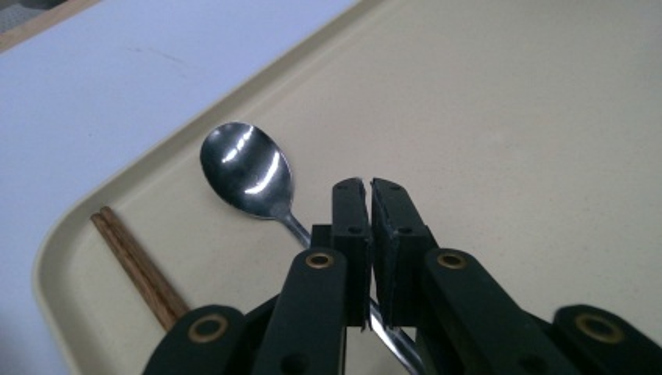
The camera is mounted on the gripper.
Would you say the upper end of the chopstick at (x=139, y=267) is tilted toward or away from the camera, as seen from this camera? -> away
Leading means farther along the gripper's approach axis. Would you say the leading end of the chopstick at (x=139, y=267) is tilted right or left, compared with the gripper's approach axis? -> left
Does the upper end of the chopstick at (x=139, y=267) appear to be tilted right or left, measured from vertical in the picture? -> left
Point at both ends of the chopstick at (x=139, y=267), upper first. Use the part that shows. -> (x=97, y=210) and (x=179, y=321)
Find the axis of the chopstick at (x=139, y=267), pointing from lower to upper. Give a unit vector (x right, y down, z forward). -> [-0.72, -0.53, 0.44]
